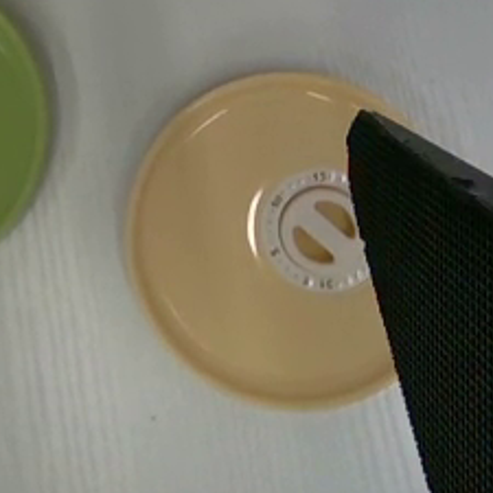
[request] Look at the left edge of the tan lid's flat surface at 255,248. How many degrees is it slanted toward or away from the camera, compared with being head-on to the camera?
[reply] toward by 4°
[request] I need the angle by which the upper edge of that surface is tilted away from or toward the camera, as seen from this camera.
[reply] toward by 9°
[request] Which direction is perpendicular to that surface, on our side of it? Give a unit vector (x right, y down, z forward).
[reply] [0.06, 0.16, -0.99]
